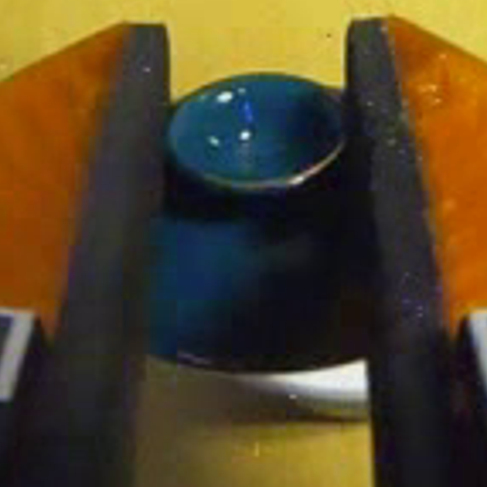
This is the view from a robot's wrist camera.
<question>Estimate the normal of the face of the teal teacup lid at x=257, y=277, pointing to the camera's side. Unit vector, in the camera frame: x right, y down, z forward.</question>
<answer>x=-0.02, y=-0.49, z=-0.87</answer>
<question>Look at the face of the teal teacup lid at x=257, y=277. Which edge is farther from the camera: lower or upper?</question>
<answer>Upper.</answer>
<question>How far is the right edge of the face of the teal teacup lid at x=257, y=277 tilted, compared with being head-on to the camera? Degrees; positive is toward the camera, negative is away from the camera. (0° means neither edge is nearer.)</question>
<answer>1</answer>
